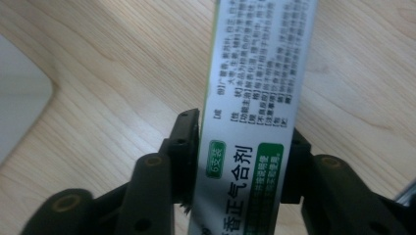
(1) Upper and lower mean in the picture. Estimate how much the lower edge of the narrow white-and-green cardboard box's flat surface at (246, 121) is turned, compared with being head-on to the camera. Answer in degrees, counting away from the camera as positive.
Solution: 7
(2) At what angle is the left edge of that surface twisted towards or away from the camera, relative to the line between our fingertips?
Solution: 3 deg away from the camera
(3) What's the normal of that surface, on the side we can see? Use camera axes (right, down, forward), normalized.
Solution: x=-0.05, y=0.10, z=-0.99
